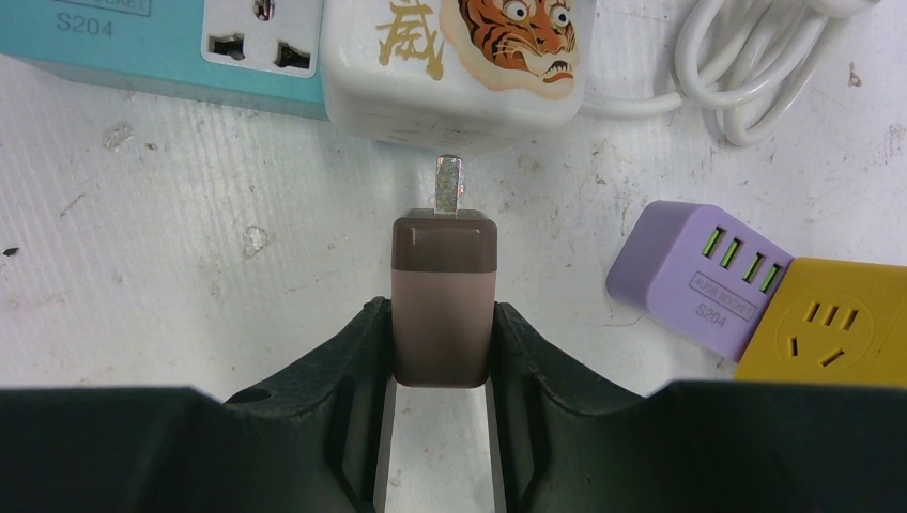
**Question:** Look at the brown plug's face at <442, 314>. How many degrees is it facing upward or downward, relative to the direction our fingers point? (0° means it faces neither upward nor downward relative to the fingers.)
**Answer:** 37° upward

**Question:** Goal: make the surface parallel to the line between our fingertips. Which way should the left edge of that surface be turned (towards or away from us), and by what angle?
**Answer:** turn it 2° away from us

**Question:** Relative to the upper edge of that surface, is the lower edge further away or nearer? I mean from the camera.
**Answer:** further away

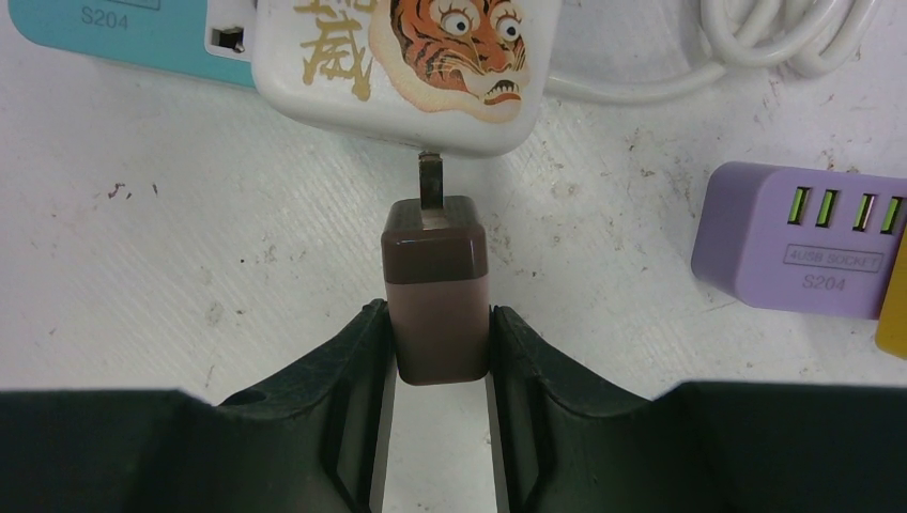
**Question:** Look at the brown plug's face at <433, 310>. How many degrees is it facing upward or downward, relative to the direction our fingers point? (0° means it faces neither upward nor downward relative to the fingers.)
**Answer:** 30° upward

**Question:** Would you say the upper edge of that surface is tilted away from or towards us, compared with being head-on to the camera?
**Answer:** towards us

